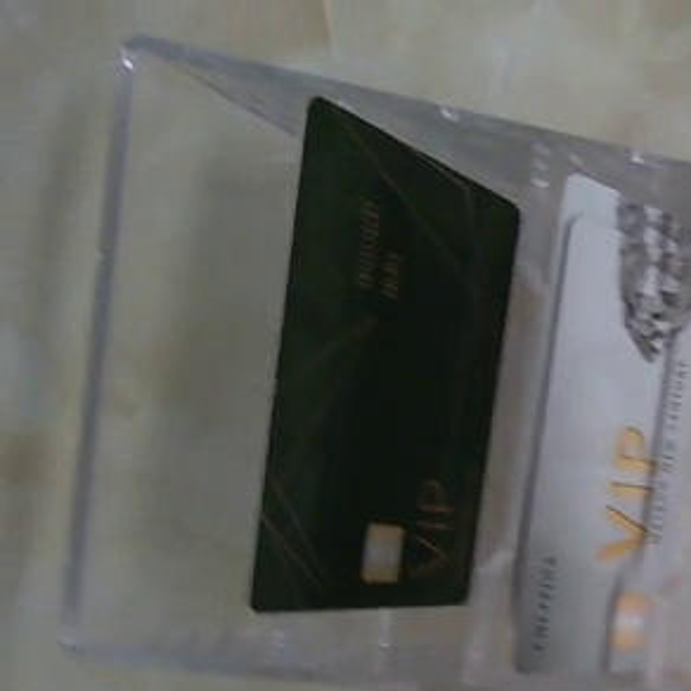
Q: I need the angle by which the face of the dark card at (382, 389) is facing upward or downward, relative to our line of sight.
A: 4 deg down.
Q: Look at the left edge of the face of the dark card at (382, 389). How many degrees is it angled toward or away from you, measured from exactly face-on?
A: 40 deg toward.
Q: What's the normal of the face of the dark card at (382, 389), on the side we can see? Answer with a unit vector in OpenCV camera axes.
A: x=0.62, y=0.03, z=-0.78
